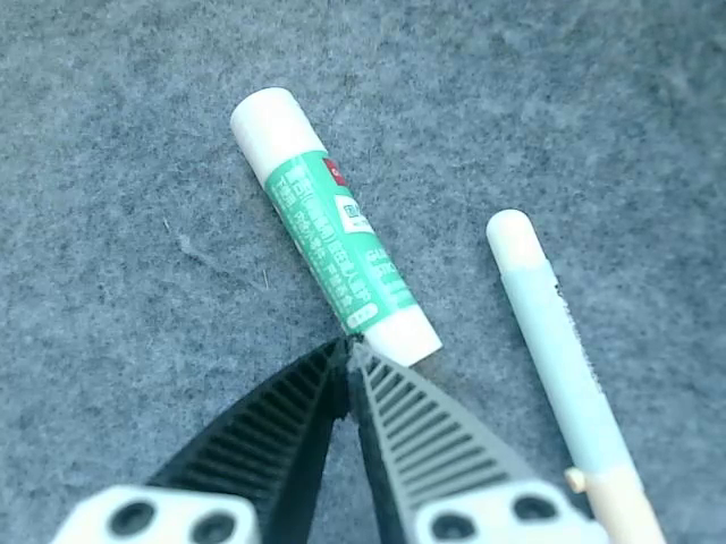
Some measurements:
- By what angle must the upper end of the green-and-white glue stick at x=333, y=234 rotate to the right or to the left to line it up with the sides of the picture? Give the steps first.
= Ends: upper x=252, y=94; lower x=409, y=366
Result: Turn it 30° right.
